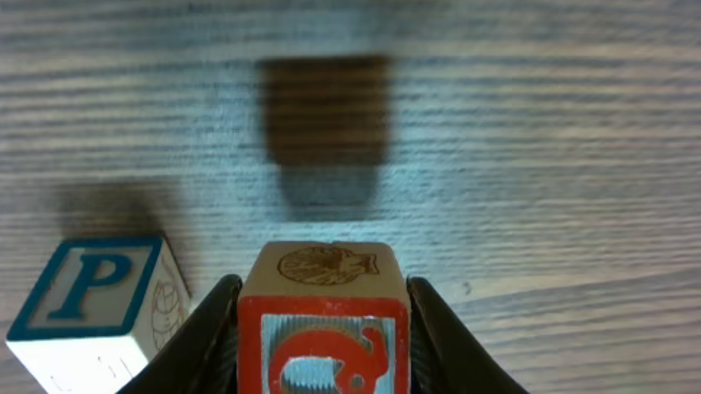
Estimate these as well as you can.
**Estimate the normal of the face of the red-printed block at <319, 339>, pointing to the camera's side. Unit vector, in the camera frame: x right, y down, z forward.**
(0.03, 0.18, -0.98)

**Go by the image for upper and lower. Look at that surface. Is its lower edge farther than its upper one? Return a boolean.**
True

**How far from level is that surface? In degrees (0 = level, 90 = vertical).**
33°.

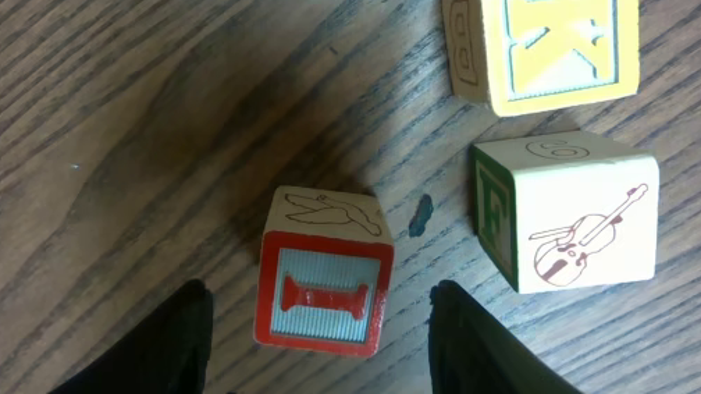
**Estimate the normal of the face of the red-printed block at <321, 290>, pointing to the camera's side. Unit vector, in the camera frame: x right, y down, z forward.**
(0.05, 0.34, -0.94)

